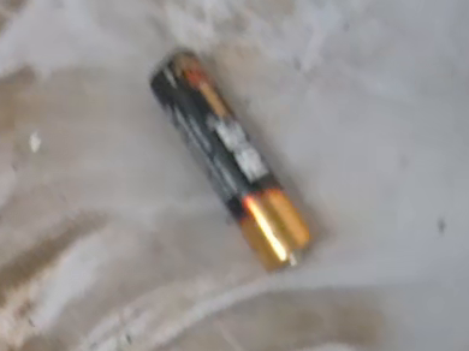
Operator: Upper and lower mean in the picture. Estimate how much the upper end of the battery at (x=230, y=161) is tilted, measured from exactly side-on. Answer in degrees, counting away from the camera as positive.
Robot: 17
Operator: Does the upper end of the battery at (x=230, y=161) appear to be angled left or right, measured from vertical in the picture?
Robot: left
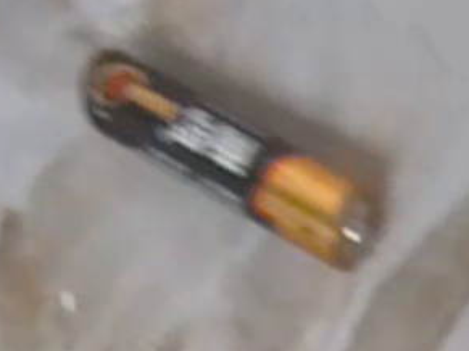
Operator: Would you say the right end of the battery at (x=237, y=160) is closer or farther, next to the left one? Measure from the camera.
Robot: closer
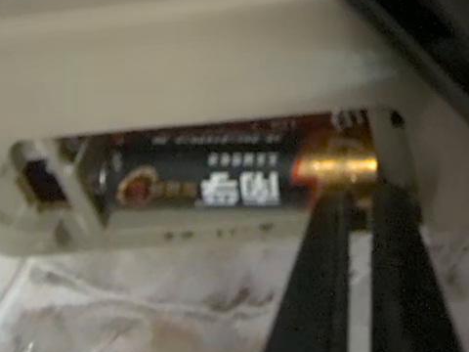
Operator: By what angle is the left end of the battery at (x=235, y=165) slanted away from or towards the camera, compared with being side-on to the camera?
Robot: 22° away from the camera
